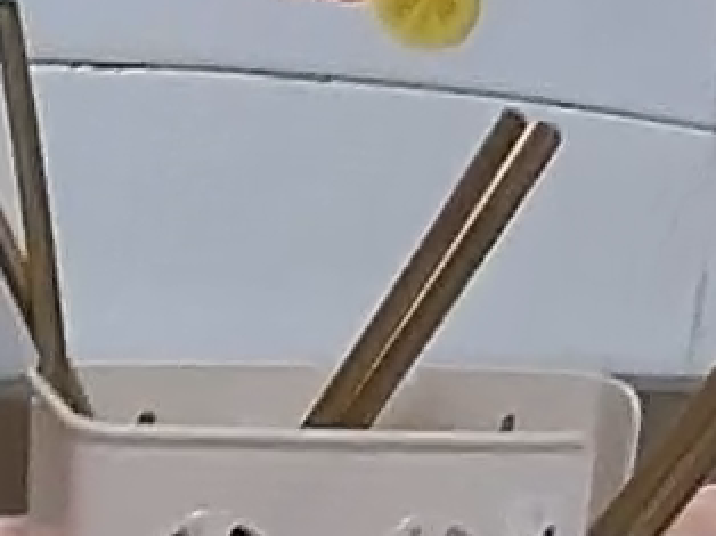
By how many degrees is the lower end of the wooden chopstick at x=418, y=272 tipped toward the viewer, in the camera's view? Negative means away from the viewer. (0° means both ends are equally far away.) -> -4
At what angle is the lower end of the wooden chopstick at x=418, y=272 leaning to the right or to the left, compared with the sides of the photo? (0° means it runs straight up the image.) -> left by 33°
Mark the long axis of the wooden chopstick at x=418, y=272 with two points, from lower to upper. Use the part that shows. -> x=312, y=431 and x=520, y=113
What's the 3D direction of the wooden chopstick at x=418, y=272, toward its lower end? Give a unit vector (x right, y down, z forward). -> x=-0.55, y=0.83, z=0.09
